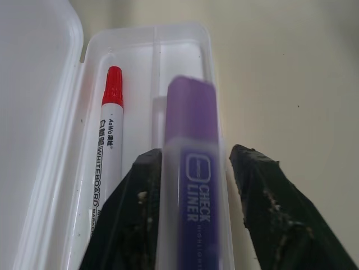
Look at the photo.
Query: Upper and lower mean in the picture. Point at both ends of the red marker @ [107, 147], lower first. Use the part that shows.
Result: [98, 233] and [117, 66]
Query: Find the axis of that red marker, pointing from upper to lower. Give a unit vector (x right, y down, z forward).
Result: [0.03, 0.91, -0.42]
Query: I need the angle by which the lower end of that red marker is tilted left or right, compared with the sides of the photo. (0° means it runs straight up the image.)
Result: left by 7°
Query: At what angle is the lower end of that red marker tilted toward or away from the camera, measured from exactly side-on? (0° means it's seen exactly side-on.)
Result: toward the camera by 24°
